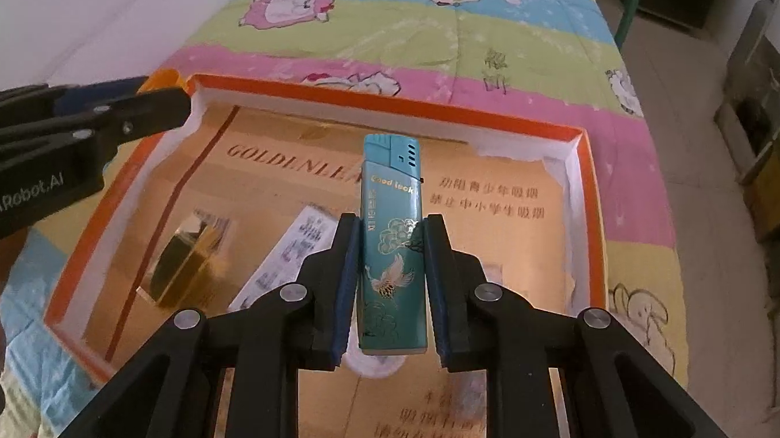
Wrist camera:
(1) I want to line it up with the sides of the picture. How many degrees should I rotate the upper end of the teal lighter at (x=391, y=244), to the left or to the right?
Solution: 0 degrees
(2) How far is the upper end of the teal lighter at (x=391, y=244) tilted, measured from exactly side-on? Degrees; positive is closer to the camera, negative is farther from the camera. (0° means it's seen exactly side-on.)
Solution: -17
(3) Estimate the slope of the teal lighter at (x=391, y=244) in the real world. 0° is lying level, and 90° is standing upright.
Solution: 9 degrees
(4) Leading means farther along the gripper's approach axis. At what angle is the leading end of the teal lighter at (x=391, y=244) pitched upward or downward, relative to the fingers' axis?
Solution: upward by 42 degrees
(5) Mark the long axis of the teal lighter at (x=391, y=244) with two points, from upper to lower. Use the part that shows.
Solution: (x=390, y=133) and (x=392, y=354)
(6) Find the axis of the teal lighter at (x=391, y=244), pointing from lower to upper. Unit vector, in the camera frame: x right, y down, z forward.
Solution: [0.00, -0.94, 0.33]
